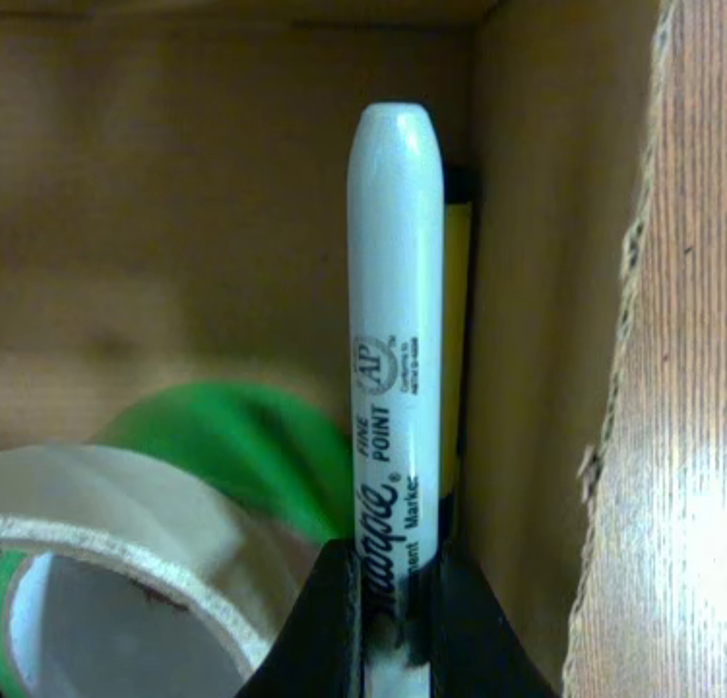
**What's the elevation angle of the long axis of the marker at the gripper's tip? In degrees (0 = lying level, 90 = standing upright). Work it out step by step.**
Ends: lower [398, 695]; upper [395, 103]
Axis, upper to lower (right, down, forward): (0.02, 0.97, 0.24)
Up: (0.00, 0.34, -0.94)
Result: 6 degrees

